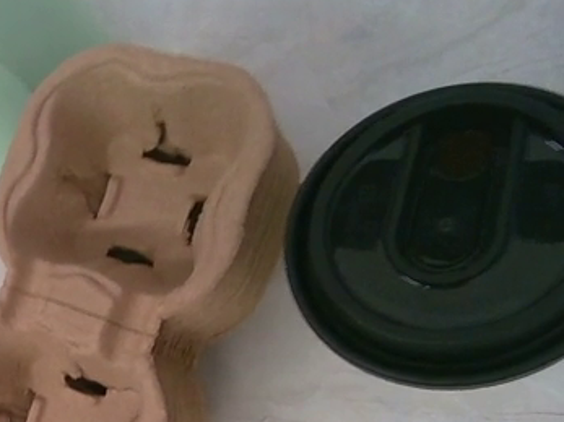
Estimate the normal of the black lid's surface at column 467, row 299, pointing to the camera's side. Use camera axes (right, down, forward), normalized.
[-0.18, -0.33, -0.93]
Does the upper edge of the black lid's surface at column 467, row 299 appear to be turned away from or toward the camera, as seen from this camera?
Away
